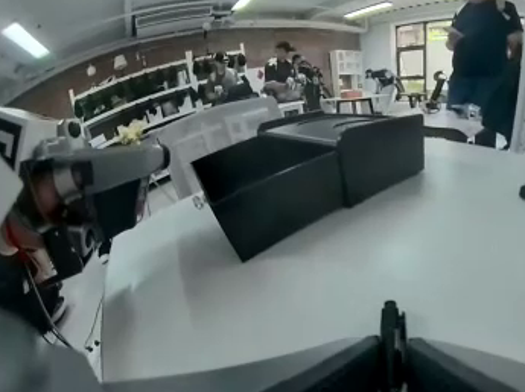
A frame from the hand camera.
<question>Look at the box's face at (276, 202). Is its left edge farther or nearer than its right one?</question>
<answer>nearer</answer>
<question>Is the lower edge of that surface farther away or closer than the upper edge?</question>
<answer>farther away</answer>
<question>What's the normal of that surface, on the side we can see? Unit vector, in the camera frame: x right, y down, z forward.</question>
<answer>(0.34, 0.28, -0.90)</answer>
